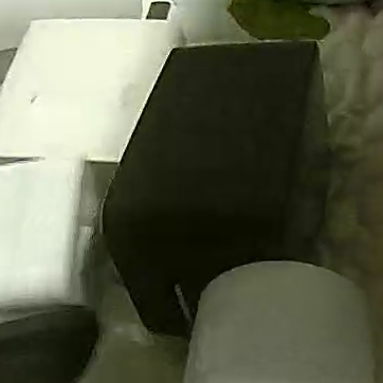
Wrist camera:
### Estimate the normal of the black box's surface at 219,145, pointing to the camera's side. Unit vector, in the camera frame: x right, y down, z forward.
(-0.19, -0.69, -0.70)

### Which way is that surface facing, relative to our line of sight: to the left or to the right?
To the left.

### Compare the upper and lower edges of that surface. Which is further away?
The upper edge.

